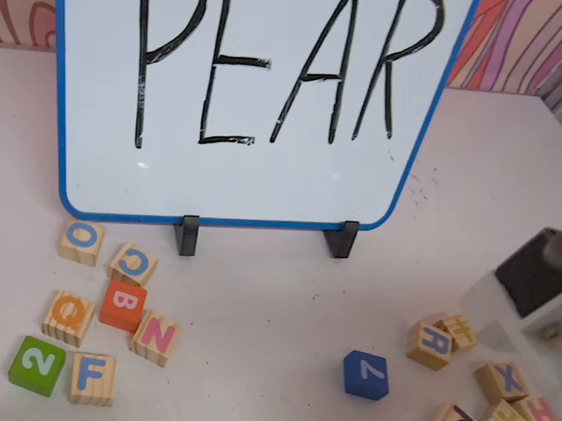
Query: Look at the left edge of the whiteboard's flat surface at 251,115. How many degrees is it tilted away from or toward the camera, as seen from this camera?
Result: 23 degrees toward the camera
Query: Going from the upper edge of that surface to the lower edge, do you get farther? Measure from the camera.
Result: Yes
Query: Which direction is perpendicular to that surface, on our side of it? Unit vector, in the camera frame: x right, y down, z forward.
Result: (0.43, 0.32, -0.84)
